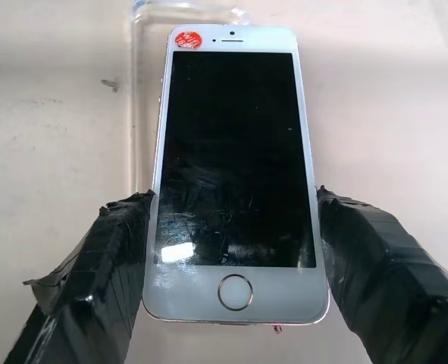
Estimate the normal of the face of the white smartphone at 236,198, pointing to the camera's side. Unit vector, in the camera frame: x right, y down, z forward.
x=0.06, y=-0.39, z=-0.92
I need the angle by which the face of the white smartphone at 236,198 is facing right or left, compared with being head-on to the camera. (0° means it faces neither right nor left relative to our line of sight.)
6 deg right
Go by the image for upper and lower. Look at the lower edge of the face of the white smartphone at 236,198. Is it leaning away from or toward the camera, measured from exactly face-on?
Toward
